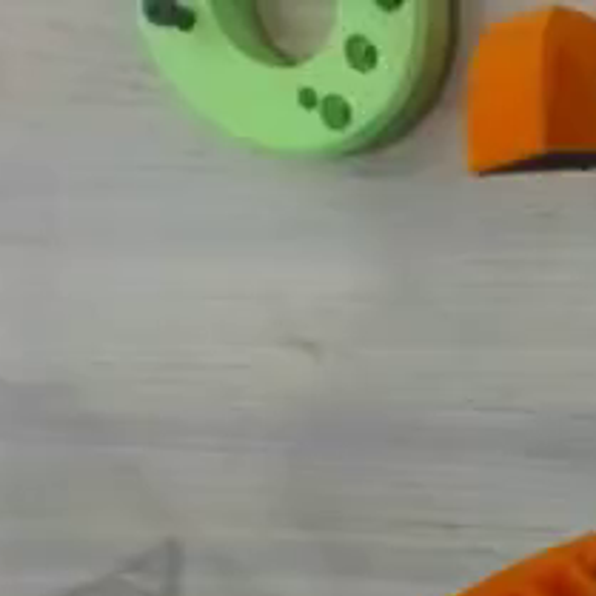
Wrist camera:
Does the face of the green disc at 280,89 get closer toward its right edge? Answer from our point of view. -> Yes.
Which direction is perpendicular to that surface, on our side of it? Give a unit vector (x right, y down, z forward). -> [-0.53, 0.15, -0.84]
